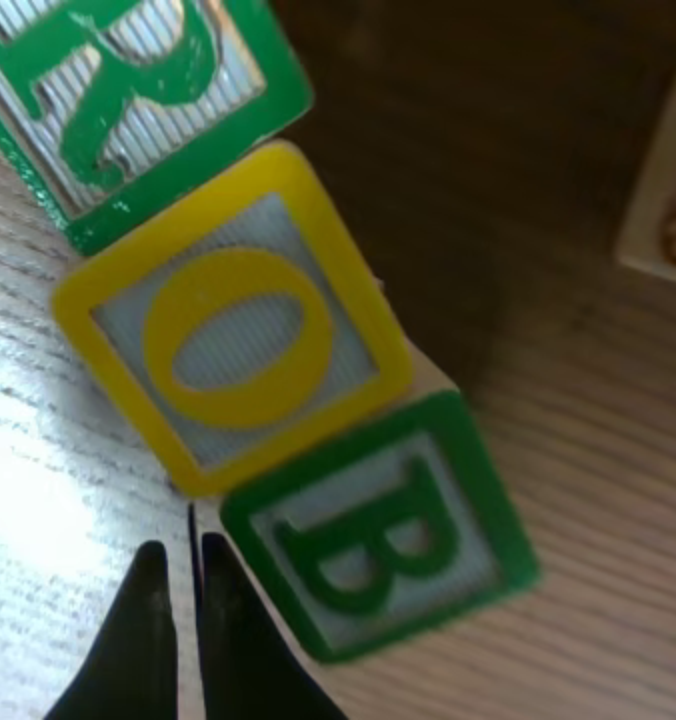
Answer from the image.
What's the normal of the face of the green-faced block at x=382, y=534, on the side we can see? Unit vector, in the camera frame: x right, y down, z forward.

(0.21, 0.34, -0.92)

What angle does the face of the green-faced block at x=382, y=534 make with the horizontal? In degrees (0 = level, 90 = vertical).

1°

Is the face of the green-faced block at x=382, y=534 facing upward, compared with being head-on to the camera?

no

